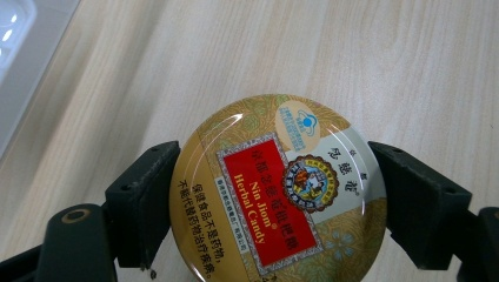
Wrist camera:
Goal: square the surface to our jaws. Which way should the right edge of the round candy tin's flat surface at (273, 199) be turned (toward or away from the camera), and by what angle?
Turn it away from the camera by 1°
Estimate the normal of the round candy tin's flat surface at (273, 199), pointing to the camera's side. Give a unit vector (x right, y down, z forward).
x=-0.03, y=-0.18, z=-0.98
